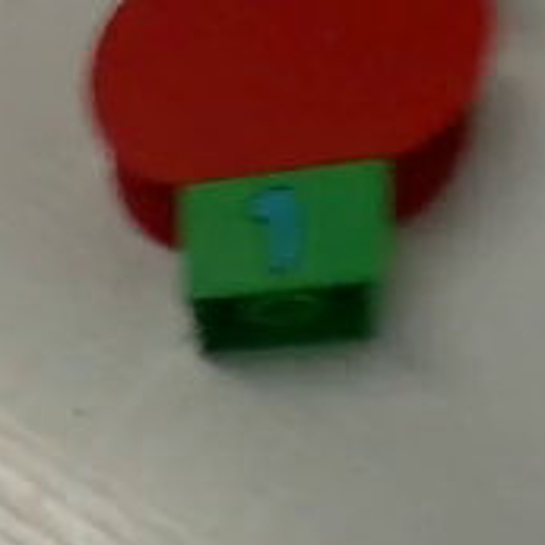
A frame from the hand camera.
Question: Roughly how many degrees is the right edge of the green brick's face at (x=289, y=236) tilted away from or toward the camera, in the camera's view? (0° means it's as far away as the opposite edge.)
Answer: toward by 1°

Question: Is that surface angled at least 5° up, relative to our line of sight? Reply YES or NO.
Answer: YES

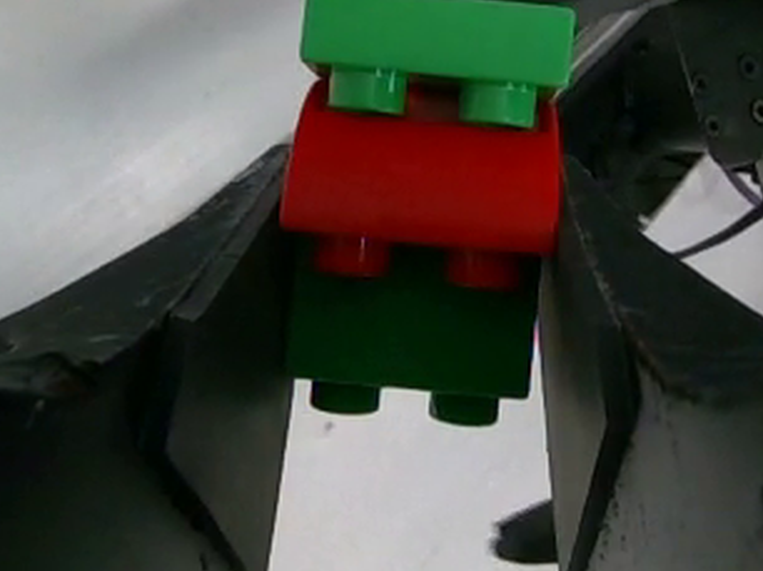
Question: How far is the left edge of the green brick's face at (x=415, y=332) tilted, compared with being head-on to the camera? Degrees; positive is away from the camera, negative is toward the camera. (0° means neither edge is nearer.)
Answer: 2

